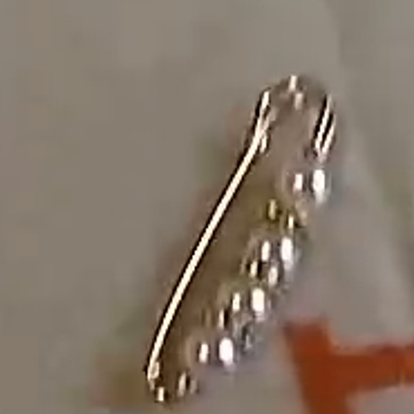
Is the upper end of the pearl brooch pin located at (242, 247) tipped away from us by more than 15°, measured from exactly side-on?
yes

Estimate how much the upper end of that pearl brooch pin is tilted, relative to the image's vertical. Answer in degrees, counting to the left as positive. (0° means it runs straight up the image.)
-25

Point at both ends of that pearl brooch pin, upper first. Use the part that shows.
(318, 86) and (165, 408)

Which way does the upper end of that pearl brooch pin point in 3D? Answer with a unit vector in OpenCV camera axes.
x=0.39, y=-0.79, z=0.47

